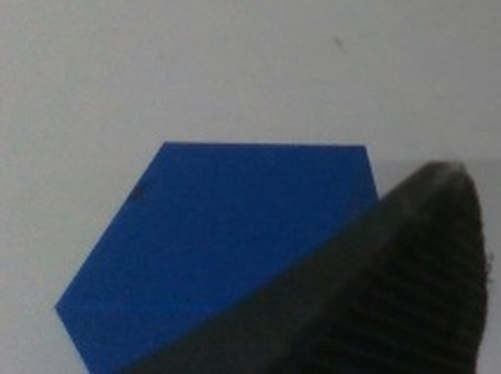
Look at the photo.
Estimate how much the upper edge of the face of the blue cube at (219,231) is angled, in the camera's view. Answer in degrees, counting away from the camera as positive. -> 46
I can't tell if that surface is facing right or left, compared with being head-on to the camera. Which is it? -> Left.
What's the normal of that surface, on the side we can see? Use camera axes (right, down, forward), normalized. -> (-0.25, -0.72, -0.65)
